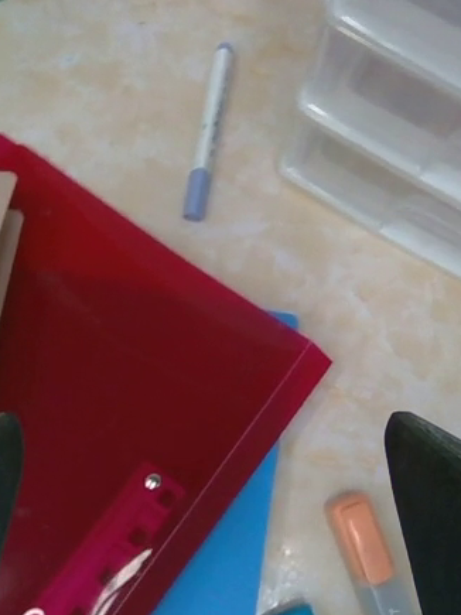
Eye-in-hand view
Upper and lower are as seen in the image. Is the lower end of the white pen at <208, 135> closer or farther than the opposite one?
Closer

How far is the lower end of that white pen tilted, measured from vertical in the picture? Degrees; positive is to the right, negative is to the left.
-11

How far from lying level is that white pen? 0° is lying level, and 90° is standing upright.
3°

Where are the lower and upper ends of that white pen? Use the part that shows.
<192, 220> and <226, 42>

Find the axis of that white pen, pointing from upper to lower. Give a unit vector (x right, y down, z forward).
(-0.16, 0.94, -0.30)

